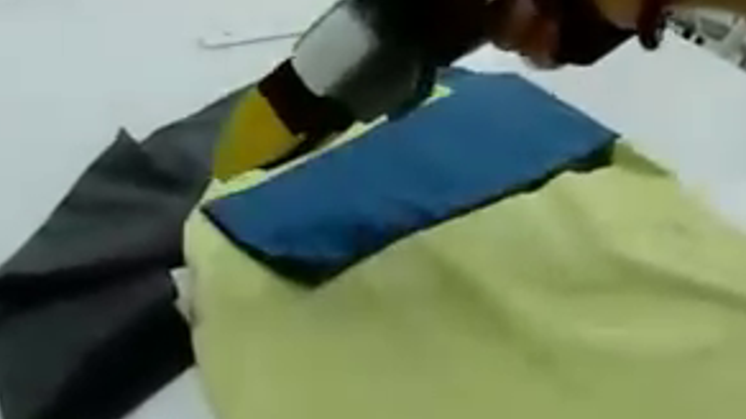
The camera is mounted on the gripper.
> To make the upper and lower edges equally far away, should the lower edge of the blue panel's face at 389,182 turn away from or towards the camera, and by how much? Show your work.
Normal (right, down, forward): x=0.05, y=-0.80, z=-0.60
Result: Turn it 56 deg away from the camera.
